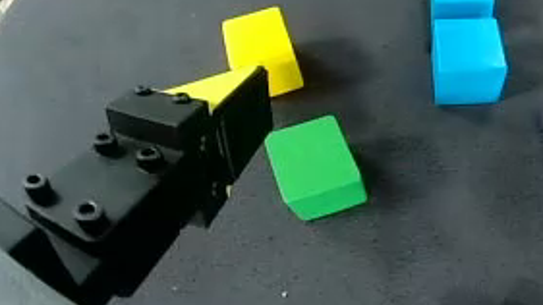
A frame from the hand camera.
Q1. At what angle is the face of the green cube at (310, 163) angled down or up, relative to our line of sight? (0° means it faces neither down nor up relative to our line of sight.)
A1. up by 21 degrees

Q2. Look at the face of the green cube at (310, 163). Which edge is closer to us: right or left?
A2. right

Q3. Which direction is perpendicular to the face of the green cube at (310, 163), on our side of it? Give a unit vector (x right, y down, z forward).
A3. (-0.25, -0.38, -0.89)

